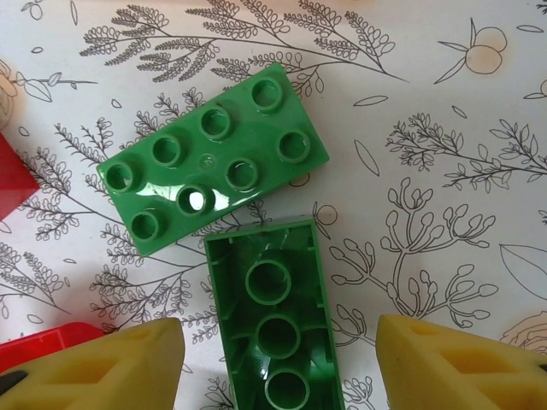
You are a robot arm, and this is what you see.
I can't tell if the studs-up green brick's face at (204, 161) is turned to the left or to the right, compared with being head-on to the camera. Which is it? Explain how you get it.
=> Normal (right, down, forward): (-0.10, 0.05, -0.99)
Result: To the left
